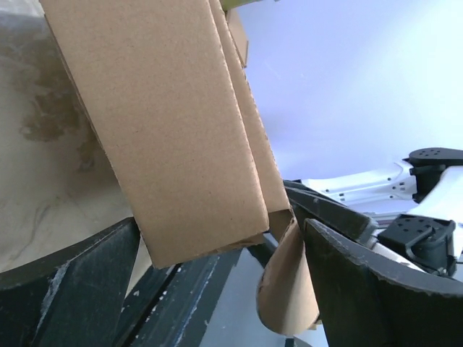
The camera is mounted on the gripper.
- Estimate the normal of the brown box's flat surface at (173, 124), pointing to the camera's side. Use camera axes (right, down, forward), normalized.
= x=0.10, y=0.16, z=-0.98
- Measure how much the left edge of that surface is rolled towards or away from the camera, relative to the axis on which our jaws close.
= 6° towards the camera.
